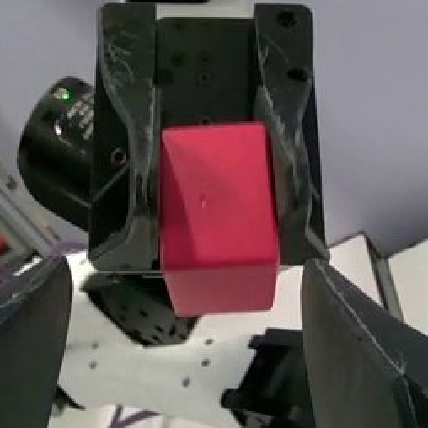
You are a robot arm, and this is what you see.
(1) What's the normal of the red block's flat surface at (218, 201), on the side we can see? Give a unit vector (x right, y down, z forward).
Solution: x=0.00, y=-0.37, z=-0.93
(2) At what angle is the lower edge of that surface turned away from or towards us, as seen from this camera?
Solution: Towards us by 23 degrees.
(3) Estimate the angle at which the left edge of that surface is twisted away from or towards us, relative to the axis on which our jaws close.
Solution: 0 degrees.
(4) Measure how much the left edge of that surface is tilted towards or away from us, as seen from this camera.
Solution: Towards us by 1 degree.
